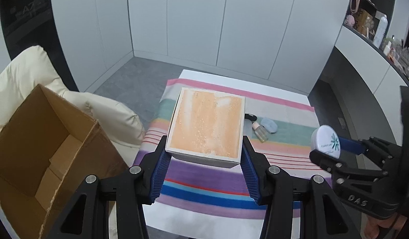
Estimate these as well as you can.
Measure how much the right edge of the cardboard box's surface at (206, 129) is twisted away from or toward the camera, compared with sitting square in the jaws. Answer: 0°
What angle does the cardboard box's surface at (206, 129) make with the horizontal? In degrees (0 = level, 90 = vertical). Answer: 20°
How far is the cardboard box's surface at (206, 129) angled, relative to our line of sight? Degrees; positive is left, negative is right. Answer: -2
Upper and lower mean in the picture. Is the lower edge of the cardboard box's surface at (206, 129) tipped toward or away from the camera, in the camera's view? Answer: toward
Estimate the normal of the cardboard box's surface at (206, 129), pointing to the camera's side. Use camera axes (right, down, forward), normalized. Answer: x=0.02, y=-0.31, z=-0.95
